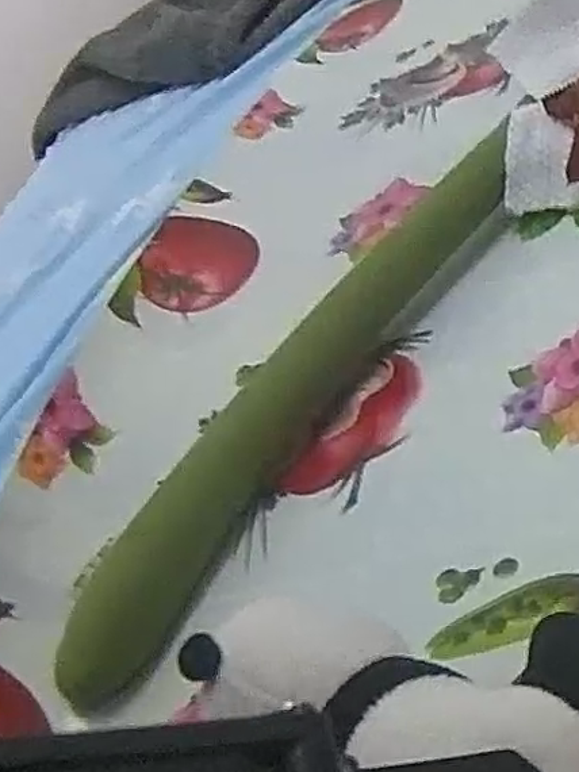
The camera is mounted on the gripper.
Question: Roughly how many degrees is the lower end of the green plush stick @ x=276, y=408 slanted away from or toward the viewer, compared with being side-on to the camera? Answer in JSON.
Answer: {"direction": "toward", "degrees": 14}

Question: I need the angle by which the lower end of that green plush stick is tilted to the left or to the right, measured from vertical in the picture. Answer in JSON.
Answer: {"direction": "left", "degrees": 39}

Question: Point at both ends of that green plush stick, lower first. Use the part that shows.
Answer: x=68, y=702 and x=524, y=146

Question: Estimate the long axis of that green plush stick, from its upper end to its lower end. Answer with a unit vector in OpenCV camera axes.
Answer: [-0.65, 0.72, -0.24]

